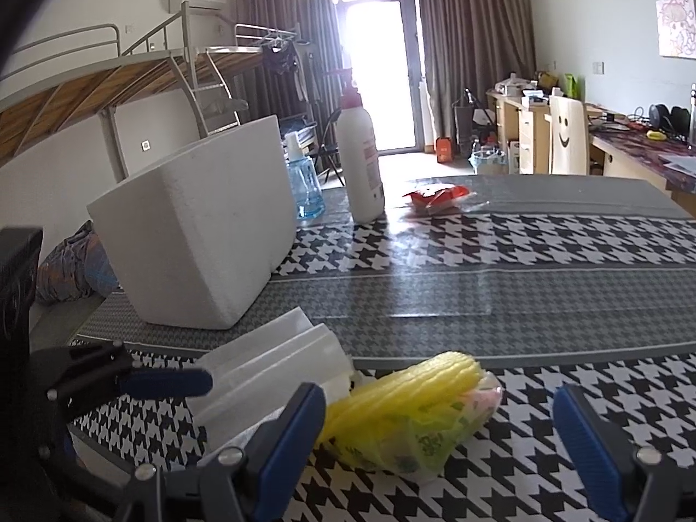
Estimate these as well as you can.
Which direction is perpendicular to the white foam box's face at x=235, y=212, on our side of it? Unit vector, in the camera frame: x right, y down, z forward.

[0.93, -0.01, -0.37]

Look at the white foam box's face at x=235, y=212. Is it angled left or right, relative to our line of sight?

Right

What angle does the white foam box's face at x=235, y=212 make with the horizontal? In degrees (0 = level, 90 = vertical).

88 degrees

